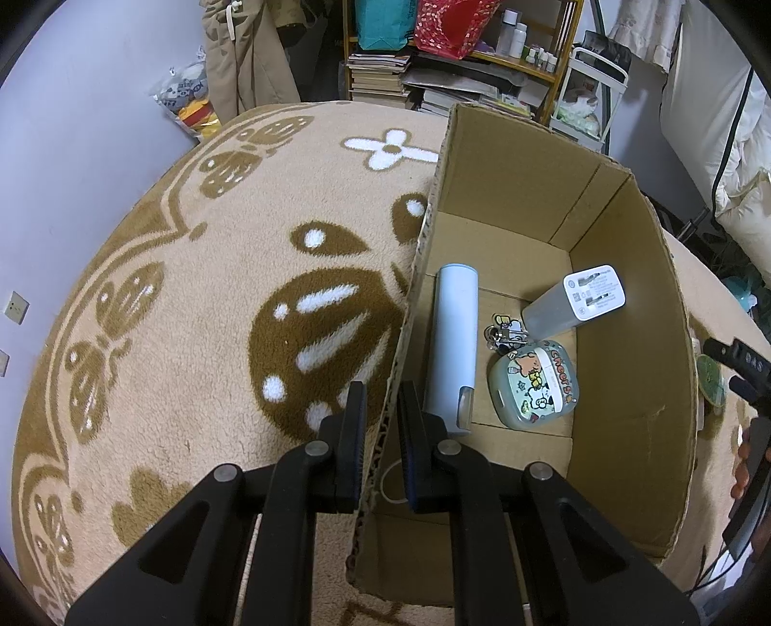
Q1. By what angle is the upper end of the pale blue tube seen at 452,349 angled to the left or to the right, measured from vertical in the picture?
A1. right by 3°

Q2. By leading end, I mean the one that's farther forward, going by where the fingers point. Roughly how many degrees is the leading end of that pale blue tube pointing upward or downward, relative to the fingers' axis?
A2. up by 48°

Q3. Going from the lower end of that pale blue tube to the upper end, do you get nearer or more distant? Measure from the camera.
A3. more distant

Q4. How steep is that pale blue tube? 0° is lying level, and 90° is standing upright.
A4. 1°

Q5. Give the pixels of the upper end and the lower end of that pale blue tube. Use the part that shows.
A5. 455,264 and 445,435

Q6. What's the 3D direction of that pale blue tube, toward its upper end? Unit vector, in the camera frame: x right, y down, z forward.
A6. x=0.14, y=-0.88, z=0.45

